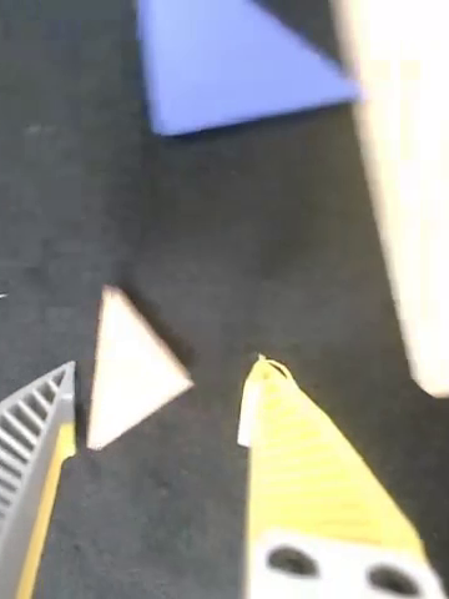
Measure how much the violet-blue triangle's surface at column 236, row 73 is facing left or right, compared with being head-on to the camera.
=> 8° right
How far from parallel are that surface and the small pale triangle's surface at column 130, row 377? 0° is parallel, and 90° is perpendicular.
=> 2°
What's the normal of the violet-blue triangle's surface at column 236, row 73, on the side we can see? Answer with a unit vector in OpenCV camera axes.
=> (0.12, 0.31, -0.94)
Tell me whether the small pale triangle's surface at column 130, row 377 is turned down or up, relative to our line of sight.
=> down
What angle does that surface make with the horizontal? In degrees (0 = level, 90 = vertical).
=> 1°
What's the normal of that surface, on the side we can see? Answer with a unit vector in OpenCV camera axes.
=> (0.12, 0.34, -0.93)
